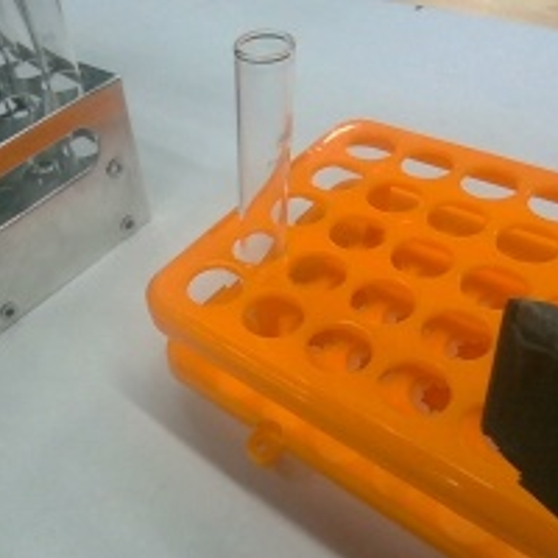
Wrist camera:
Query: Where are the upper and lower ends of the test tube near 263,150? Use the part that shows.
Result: 265,31 and 261,257
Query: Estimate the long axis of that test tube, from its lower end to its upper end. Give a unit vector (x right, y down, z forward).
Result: x=0.03, y=-0.71, z=-0.70
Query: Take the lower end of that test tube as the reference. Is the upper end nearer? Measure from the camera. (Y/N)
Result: Y
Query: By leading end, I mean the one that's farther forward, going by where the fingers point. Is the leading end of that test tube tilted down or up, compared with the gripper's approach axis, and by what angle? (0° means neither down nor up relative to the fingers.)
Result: 58° down
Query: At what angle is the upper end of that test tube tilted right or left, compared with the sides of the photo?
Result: 1° right
